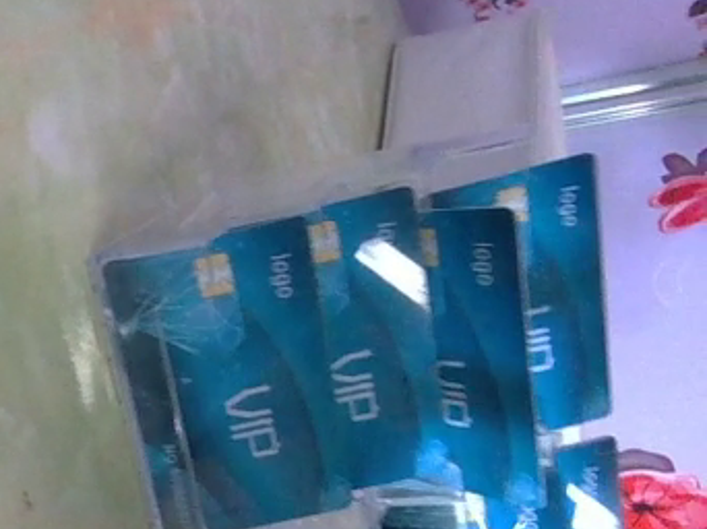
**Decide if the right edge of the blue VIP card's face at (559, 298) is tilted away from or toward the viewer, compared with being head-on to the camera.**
away

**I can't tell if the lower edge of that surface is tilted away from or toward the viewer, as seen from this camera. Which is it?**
away

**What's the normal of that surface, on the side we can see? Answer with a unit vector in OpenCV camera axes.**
(0.38, 0.17, -0.91)

